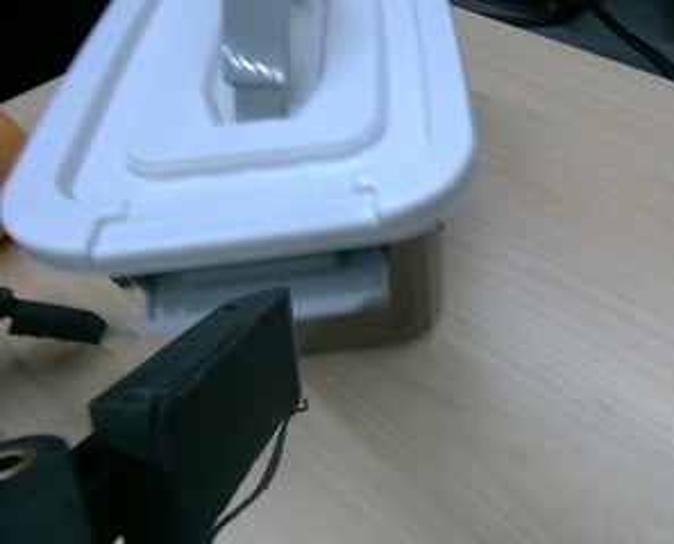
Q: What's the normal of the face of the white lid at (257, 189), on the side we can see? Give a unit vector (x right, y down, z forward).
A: (-0.25, -0.55, -0.79)
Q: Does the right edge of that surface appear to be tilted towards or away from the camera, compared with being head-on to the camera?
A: towards the camera
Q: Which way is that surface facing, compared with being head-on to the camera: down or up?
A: up
